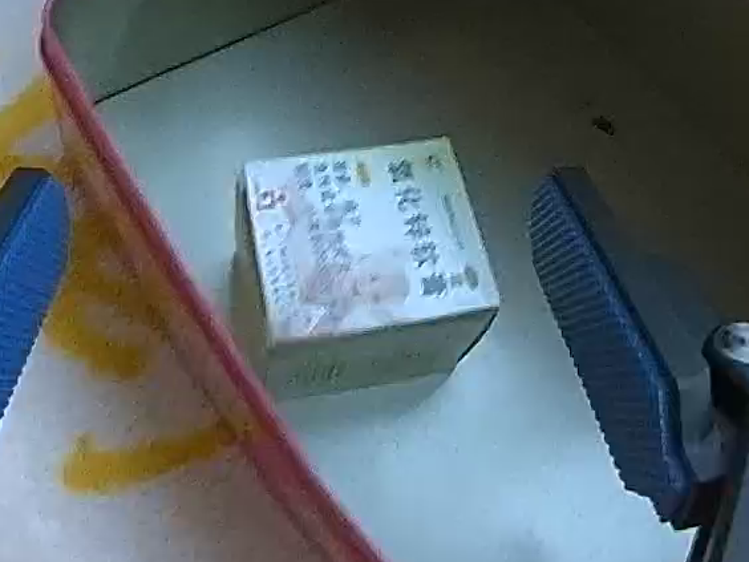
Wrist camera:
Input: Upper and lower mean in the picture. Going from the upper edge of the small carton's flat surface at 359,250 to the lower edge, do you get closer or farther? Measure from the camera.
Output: Closer
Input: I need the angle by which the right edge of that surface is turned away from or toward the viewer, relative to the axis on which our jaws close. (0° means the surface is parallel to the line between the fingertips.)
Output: 4 deg away from the viewer
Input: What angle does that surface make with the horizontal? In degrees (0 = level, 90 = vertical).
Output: 2 deg
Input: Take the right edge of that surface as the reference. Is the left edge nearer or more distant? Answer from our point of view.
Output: Nearer
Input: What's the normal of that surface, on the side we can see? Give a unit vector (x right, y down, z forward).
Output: x=0.17, y=-0.37, z=-0.92
